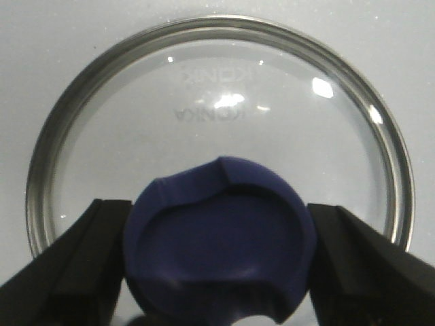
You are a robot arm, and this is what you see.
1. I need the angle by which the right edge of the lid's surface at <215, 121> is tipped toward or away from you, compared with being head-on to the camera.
2° toward
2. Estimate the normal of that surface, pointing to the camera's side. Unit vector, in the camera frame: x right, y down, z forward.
(-0.02, 0.12, -0.99)
